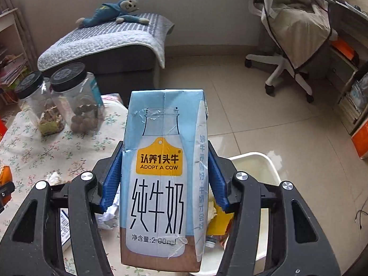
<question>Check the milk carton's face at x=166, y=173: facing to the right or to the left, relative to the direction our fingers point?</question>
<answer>Left</answer>
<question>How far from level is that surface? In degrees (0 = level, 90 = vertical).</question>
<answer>18 deg</answer>
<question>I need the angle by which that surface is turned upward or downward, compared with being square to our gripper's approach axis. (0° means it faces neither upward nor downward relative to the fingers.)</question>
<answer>44 deg up</answer>
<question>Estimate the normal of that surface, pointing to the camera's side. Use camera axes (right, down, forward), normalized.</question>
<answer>[-0.01, -0.30, -0.95]</answer>
